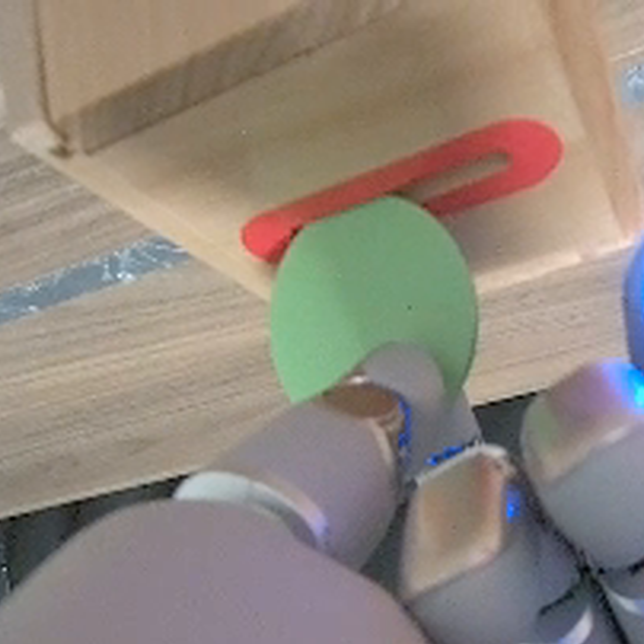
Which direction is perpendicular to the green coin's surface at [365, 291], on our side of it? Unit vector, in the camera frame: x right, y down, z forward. x=-0.46, y=-0.22, z=-0.86
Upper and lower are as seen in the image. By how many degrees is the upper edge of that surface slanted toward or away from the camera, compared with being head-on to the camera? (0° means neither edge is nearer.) 16° away
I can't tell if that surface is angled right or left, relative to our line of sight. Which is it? Left
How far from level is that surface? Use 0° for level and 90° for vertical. 83°
